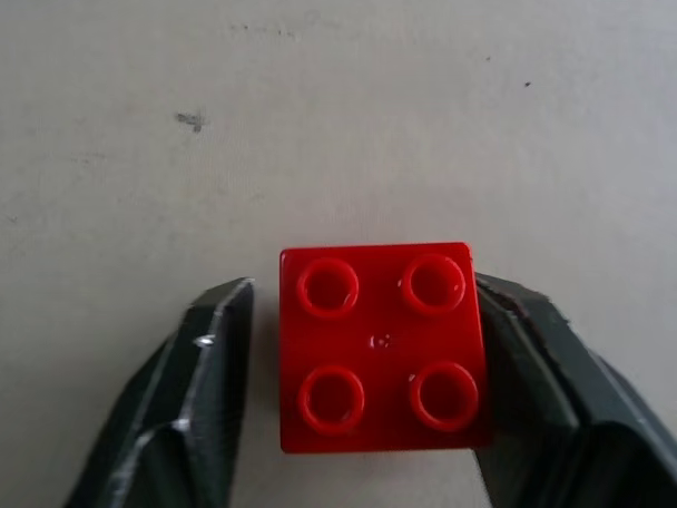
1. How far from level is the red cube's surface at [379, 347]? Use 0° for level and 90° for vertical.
8 degrees
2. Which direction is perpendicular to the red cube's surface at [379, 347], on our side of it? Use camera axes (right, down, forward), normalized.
(-0.09, -0.26, -0.96)
